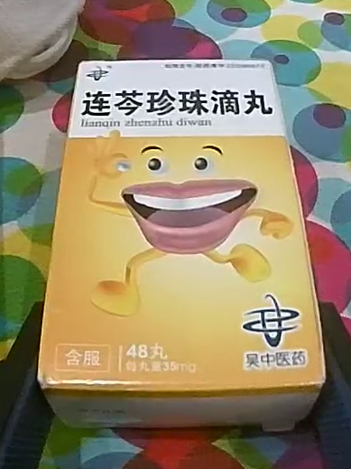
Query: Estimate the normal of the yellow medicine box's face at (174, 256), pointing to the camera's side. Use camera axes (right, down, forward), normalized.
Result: x=-0.02, y=-0.52, z=-0.85
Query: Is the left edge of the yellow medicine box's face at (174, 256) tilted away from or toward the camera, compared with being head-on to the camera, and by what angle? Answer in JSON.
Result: {"direction": "away", "degrees": 2}
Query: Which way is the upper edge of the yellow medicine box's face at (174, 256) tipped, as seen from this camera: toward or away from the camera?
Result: away
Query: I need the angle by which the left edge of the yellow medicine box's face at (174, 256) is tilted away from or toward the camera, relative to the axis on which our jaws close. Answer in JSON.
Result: {"direction": "away", "degrees": 1}
